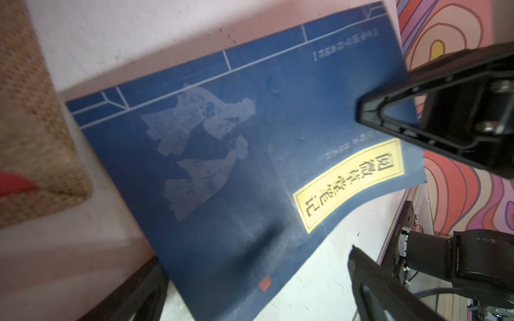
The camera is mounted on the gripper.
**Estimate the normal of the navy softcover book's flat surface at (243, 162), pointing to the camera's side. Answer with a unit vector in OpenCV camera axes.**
[0.32, 0.08, -0.94]

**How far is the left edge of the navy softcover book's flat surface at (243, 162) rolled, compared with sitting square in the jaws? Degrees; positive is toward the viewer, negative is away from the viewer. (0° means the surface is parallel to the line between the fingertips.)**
19

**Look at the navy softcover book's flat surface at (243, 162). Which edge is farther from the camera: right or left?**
Right.

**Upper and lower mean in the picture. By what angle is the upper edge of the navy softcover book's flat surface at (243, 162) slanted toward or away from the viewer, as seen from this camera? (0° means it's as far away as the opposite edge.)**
Toward by 5 deg.

